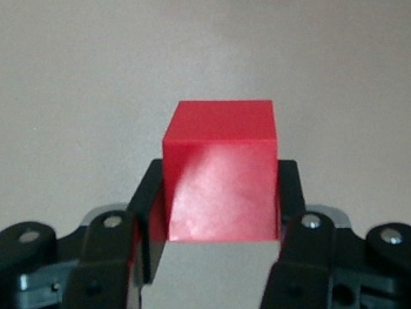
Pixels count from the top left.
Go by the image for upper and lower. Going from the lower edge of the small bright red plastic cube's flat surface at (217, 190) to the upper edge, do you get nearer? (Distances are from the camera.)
yep
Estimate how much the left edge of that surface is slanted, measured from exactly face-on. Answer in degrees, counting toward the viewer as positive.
-7
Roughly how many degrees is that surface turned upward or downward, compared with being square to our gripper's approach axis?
3 deg down
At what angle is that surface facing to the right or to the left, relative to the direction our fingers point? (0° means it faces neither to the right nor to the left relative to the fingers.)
2 deg left
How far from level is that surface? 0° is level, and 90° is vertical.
3 deg
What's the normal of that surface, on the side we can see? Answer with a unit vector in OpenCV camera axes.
x=-0.13, y=0.38, z=-0.91
